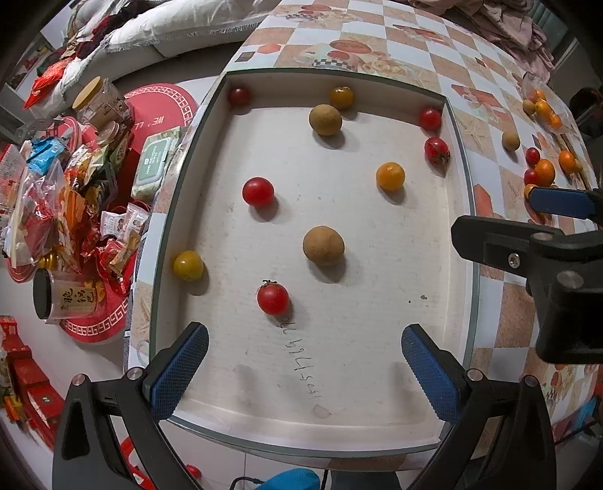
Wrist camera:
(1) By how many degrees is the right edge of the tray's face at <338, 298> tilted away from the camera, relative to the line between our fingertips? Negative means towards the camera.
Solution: -3
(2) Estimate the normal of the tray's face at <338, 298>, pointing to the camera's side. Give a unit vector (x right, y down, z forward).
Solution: x=-0.04, y=-0.22, z=-0.97
